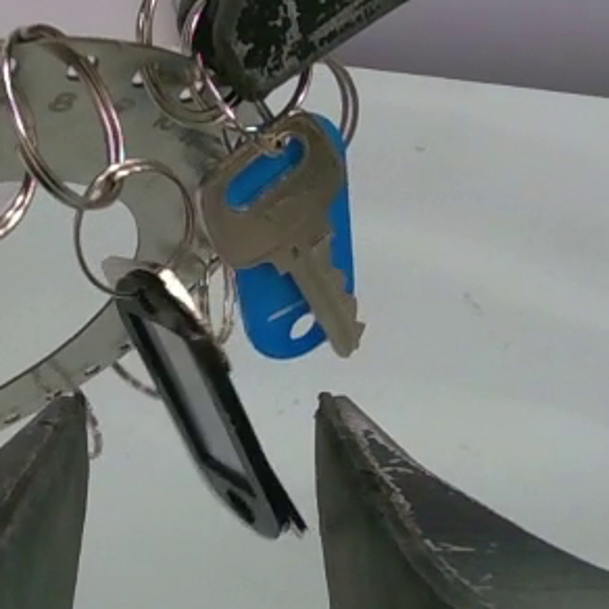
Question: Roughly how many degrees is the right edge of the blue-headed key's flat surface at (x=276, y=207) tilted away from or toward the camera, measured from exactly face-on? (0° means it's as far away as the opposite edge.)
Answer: 26 deg away

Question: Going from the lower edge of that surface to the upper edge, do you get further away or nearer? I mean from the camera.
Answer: Nearer

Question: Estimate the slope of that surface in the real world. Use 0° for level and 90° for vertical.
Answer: 75 deg

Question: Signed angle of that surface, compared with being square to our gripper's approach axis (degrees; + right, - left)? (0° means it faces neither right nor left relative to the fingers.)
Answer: 24

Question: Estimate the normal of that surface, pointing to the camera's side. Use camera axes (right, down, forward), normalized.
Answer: (0.45, 0.35, -0.82)

